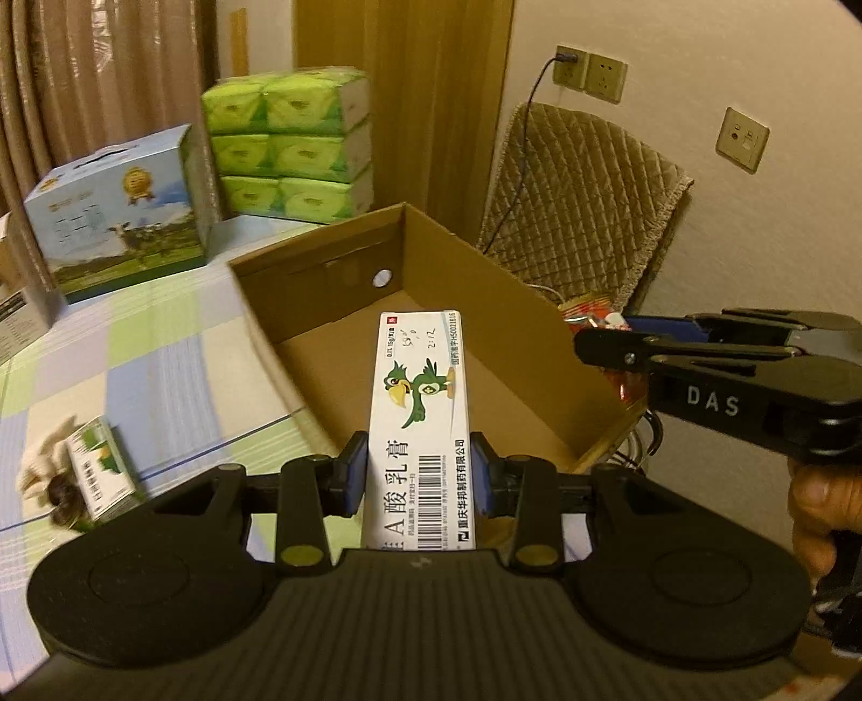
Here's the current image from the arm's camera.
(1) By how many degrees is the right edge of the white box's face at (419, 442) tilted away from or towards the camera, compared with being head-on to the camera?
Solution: towards by 4 deg
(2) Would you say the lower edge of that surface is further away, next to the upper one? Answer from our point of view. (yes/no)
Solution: no
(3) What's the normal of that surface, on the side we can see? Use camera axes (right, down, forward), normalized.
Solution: x=-0.04, y=-0.64, z=-0.77
